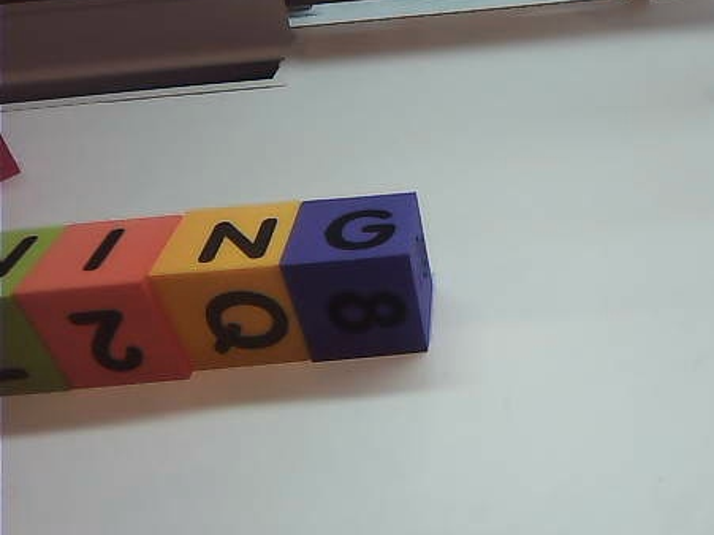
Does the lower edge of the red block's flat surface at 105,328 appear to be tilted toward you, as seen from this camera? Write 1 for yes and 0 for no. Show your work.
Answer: Normal (right, down, forward): x=-0.07, y=0.54, z=-0.84
Result: 0
